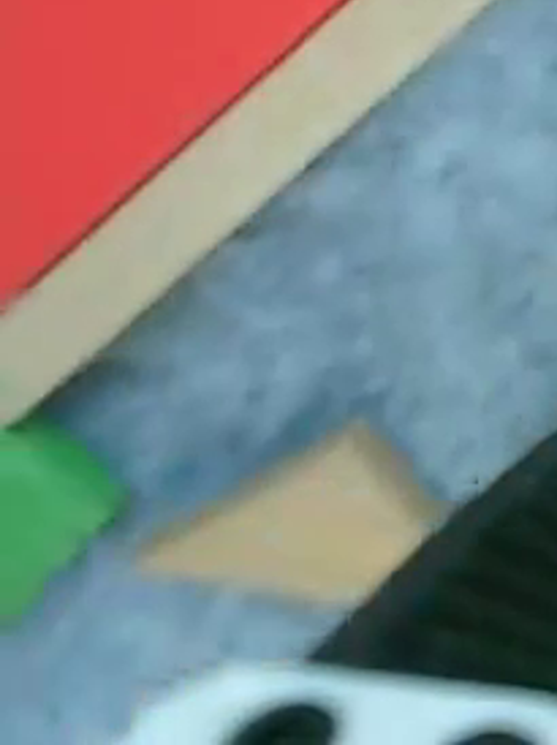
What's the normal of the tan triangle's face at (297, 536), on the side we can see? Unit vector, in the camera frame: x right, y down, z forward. [-0.32, 0.44, -0.84]
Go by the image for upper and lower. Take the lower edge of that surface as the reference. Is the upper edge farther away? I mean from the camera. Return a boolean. False
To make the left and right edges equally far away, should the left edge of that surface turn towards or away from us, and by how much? Turn it 20 degrees towards us.
